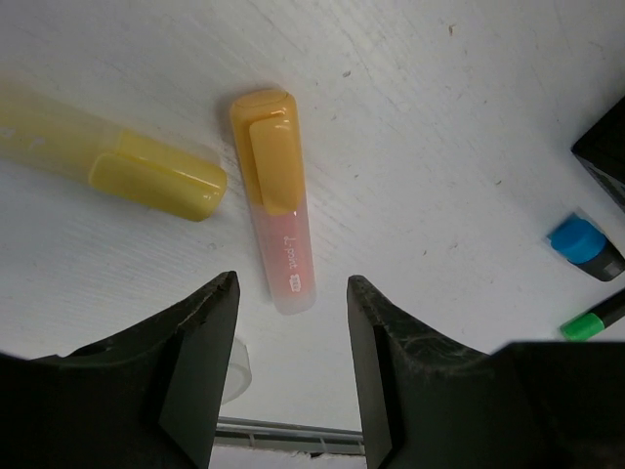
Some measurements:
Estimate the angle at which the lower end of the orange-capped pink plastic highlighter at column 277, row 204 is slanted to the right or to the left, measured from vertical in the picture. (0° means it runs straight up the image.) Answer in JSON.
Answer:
{"direction": "right", "degrees": 10}
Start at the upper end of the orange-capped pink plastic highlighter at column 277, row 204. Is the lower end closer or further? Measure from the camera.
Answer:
Further.
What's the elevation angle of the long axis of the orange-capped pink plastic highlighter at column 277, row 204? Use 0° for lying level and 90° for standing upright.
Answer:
4 deg.
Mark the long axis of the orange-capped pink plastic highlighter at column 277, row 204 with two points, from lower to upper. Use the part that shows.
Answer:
column 296, row 313 and column 257, row 89
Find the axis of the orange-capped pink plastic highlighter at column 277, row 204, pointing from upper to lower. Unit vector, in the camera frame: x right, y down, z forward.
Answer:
[0.06, 0.69, 0.73]
